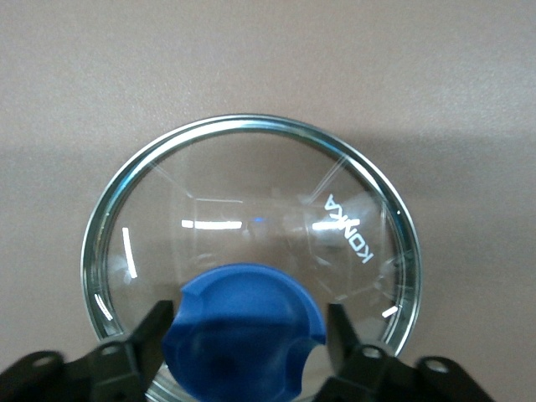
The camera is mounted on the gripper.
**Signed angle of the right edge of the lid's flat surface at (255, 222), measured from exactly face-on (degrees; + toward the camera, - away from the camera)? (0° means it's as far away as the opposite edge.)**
3

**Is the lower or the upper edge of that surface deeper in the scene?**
Lower

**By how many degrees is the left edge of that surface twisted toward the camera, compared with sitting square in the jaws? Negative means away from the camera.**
0

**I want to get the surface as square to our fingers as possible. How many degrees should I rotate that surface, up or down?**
Turn it 6° up

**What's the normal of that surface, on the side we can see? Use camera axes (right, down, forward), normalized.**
(-0.01, 0.18, -0.98)

